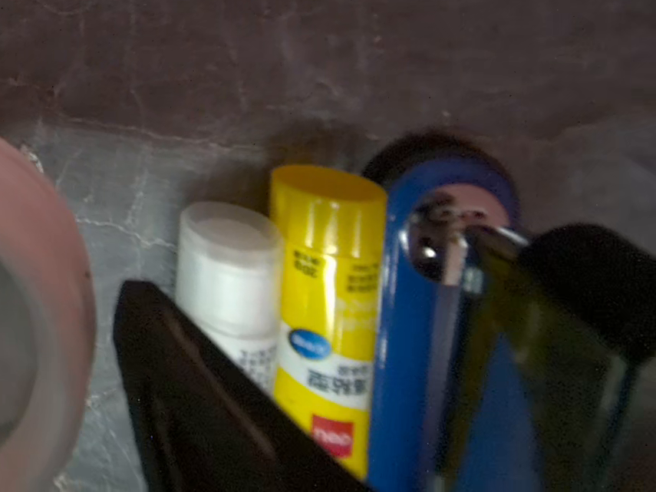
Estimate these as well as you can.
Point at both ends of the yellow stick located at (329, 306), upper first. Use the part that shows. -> (331, 167) and (326, 465)
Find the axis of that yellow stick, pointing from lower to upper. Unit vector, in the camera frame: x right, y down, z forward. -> (0.12, -0.93, -0.34)
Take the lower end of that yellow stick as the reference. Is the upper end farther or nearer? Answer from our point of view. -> Nearer
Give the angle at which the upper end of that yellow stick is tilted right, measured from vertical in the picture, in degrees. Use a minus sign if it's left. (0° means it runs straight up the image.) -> 1
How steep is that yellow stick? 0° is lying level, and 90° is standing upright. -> 4 degrees
